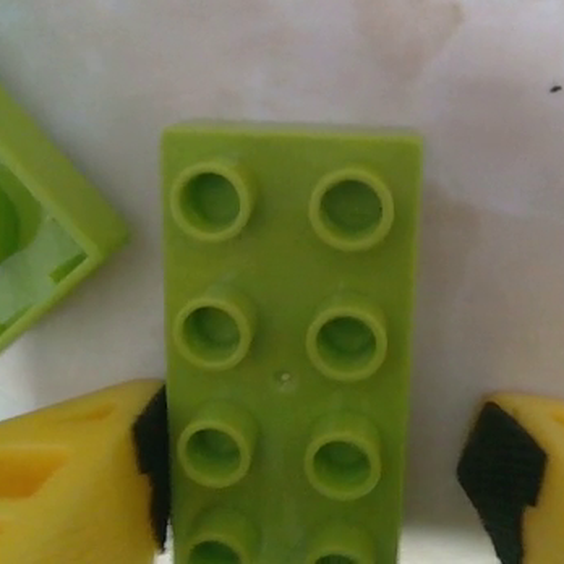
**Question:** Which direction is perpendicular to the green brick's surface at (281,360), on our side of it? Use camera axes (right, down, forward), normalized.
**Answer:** x=-0.15, y=0.36, z=-0.92

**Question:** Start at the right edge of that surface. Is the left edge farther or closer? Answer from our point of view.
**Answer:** farther

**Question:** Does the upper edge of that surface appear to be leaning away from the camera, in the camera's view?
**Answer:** nope

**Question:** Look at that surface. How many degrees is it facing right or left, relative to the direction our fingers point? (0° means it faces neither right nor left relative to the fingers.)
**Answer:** 4 degrees left

